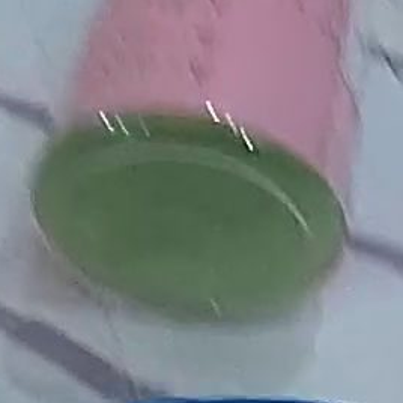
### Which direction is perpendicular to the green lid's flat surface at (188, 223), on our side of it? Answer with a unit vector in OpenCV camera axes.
[-0.18, 0.69, -0.70]

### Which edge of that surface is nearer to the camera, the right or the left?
the right edge

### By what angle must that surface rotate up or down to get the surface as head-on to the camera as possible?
turn it up by 46 deg

